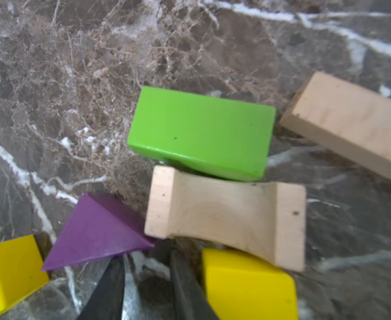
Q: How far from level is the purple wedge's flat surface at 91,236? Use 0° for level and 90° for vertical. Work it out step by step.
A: Normal (right, down, forward): [0.08, -0.27, -0.96]
Up: [0.04, -0.19, -0.98]
Result: 6°
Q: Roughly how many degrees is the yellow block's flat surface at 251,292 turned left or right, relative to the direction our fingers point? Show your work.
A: Normal (right, down, forward): [0.04, -0.18, -0.98]
Fingers: [-0.23, -0.45, 0.86]
Result: 16° left
